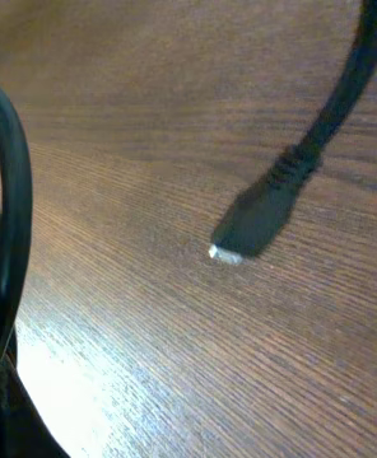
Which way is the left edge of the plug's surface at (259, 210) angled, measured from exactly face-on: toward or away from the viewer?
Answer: away from the viewer
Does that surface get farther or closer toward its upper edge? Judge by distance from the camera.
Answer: farther
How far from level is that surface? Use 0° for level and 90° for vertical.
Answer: 0 degrees
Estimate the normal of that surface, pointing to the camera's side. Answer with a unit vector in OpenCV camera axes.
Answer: (-0.55, -0.36, -0.75)
